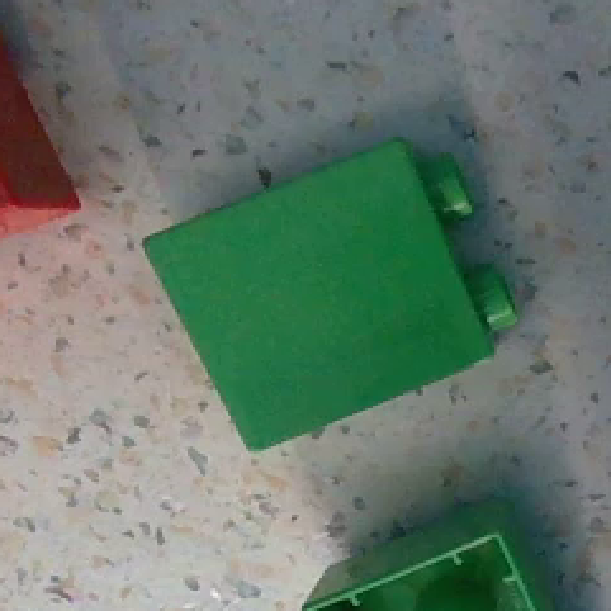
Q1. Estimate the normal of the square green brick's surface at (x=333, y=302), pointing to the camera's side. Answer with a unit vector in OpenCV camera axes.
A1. (-0.22, 0.08, -0.97)

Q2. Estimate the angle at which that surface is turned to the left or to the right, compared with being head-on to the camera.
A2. 12 degrees to the left

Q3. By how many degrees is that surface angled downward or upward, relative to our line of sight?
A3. 5 degrees downward

